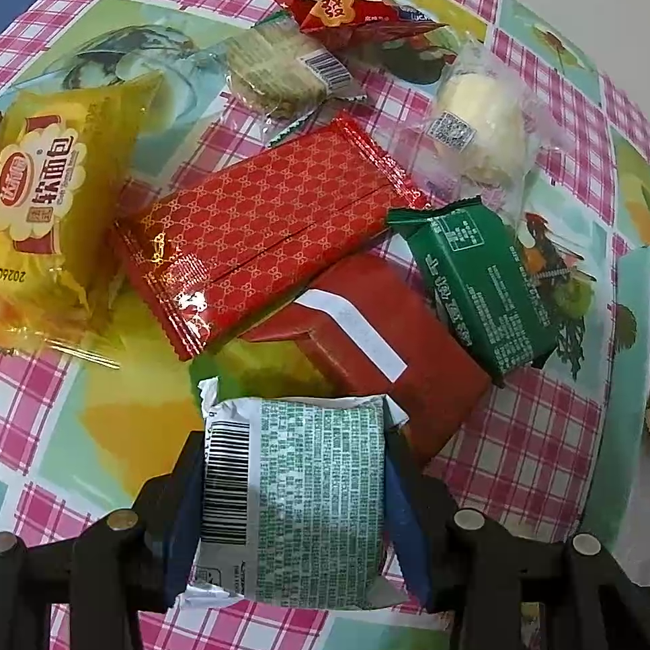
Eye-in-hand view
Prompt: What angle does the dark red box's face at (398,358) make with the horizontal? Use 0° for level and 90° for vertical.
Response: 1 degree

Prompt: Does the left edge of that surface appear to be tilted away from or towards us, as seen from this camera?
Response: Towards us

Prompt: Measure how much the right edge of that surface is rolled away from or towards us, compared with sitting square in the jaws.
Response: 10 degrees away from us

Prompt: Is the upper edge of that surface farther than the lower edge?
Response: Yes

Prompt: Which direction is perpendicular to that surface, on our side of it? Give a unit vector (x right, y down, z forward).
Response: (0.27, -0.22, -0.94)

